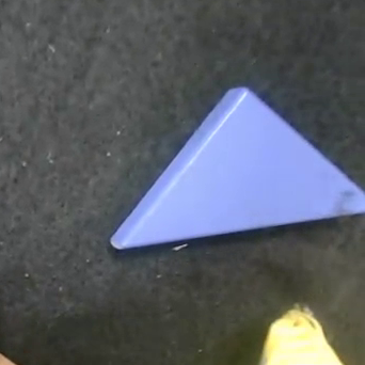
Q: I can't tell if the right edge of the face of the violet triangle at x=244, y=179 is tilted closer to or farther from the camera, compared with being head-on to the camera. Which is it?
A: farther
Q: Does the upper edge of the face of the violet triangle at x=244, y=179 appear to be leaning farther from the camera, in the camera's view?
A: no
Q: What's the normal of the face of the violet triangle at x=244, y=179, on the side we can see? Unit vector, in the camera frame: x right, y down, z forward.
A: (0.40, 0.13, -0.91)
